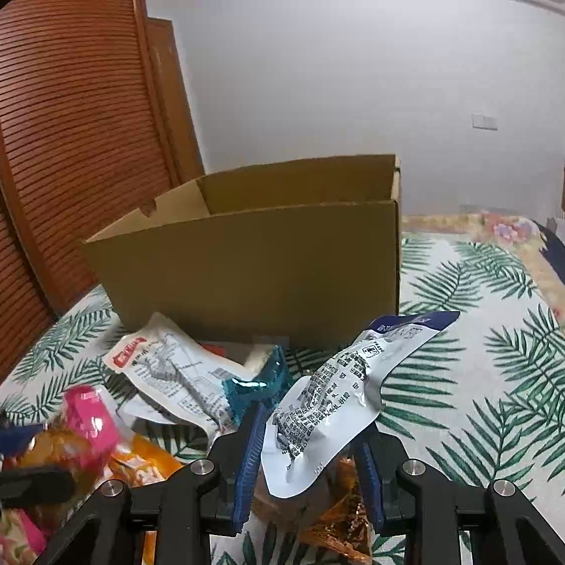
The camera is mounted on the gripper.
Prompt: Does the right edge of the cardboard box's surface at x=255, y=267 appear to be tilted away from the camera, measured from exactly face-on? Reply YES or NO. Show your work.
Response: Normal (right, down, forward): (-0.31, 0.55, -0.78)
Result: NO

